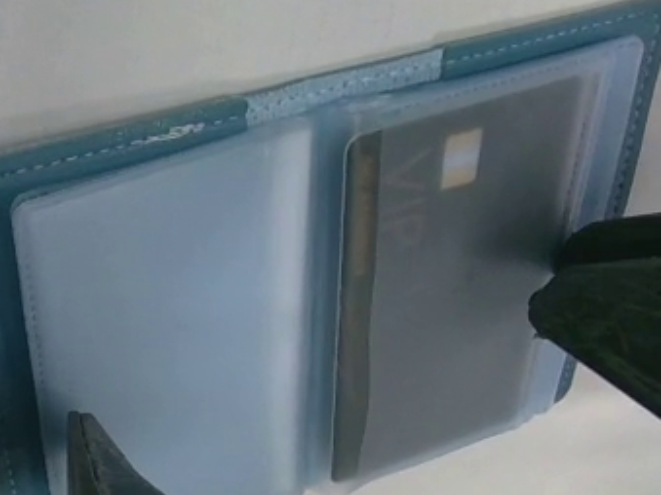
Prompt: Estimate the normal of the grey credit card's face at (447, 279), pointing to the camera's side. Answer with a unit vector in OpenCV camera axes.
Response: (0.58, 0.37, -0.73)

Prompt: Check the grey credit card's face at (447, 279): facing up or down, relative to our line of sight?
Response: down

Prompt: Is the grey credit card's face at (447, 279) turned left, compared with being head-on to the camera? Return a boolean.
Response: false

